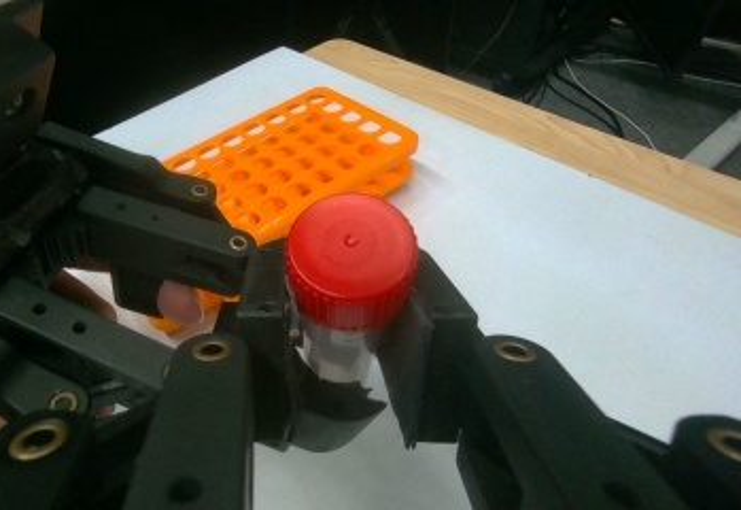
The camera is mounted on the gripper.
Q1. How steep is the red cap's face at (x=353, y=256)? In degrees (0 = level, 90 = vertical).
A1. 10 degrees

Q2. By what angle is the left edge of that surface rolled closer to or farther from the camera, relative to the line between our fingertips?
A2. farther by 3 degrees

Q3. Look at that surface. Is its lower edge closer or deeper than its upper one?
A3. closer

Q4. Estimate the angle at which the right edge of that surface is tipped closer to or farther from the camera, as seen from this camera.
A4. farther by 5 degrees

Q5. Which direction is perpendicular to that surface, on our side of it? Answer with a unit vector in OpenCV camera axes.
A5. x=0.10, y=-0.54, z=-0.84

